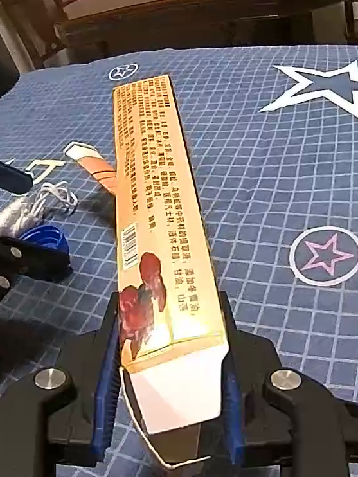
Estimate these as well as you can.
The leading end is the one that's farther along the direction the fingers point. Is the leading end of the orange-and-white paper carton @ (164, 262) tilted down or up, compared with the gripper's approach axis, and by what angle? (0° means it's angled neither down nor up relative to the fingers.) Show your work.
Ends: upper (146, 77); lower (185, 446)
Axis, lower to upper (right, down, forward): (-0.11, -0.74, 0.66)
Fingers: (-0.03, -0.34, 0.94)
Result: 28 deg up.
